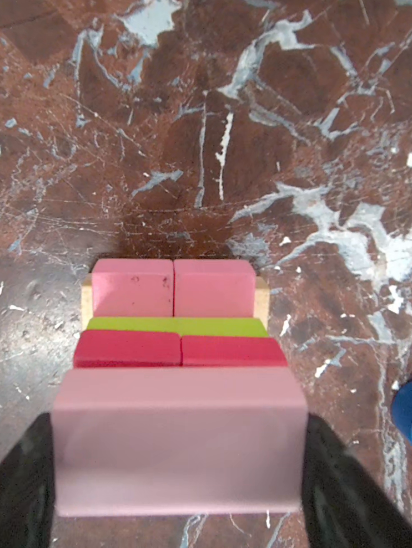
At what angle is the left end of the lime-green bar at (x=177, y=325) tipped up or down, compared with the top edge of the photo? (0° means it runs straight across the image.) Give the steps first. Ends: left (x=87, y=322); right (x=267, y=328)
Result: up by 2°
